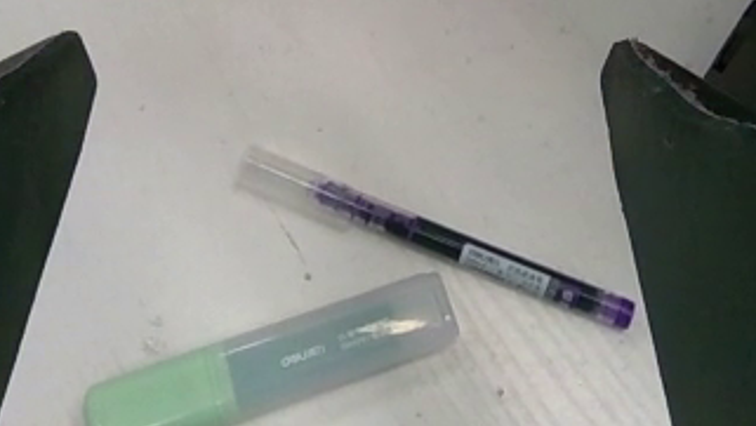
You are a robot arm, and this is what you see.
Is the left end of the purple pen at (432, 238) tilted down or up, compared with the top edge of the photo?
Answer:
Up.
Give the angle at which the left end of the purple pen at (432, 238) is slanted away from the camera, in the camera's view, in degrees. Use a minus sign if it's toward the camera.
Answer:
8
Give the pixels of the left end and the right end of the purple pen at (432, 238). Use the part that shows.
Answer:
(241, 163) and (635, 317)
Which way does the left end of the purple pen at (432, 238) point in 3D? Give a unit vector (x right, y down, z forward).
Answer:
x=-0.92, y=-0.35, z=0.19
